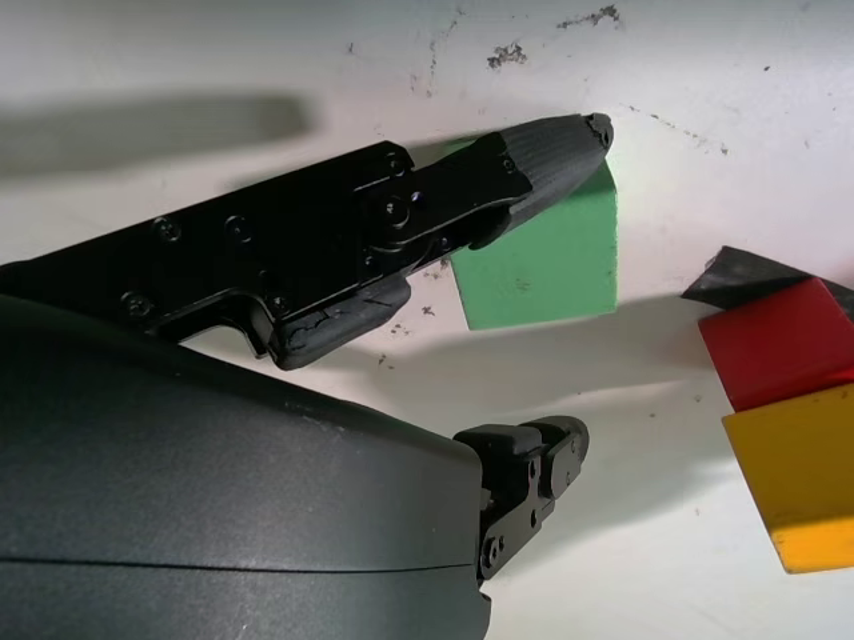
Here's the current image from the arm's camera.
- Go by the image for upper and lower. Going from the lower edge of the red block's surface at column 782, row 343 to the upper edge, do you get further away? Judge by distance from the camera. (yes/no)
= Yes.
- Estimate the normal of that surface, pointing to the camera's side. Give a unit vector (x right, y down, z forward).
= x=-0.64, y=-0.60, z=-0.49
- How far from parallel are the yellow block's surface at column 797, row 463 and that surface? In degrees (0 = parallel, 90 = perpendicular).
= 12°.
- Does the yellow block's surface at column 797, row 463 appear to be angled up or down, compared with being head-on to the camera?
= Up.
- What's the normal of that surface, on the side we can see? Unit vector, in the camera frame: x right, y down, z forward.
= x=-0.62, y=-0.45, z=-0.64
